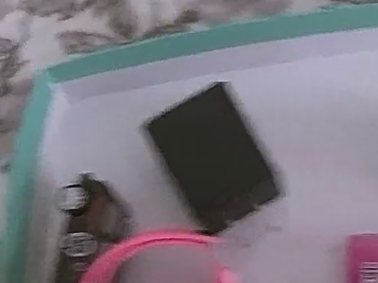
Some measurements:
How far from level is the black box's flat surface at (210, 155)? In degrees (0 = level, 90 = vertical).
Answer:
6 degrees
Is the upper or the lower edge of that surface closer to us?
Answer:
lower
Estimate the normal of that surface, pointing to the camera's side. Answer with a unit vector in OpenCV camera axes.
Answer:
[-0.25, -0.43, -0.87]
